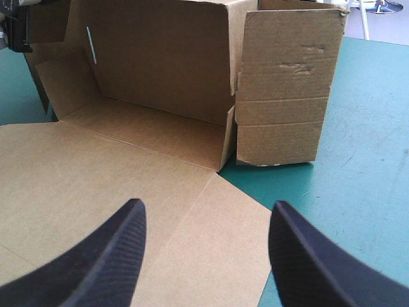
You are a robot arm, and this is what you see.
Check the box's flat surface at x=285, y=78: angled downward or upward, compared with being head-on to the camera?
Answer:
down
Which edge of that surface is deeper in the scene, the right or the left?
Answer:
right
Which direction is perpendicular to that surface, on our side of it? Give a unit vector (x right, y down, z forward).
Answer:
x=0.10, y=0.62, z=-0.78
